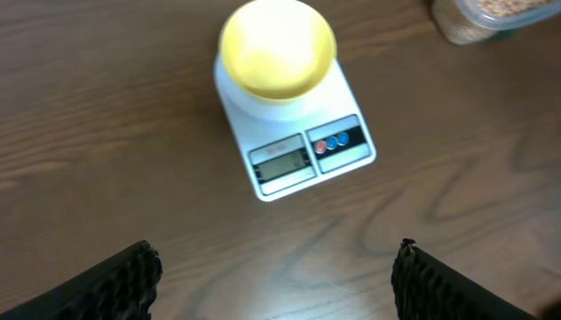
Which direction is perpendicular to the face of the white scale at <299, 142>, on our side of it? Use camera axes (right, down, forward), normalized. x=0.09, y=-0.12, z=-0.99
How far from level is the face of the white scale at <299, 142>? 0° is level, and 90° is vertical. 6°
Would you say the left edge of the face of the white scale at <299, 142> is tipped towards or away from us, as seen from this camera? towards
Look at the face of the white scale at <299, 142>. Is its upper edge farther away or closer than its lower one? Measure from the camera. farther away
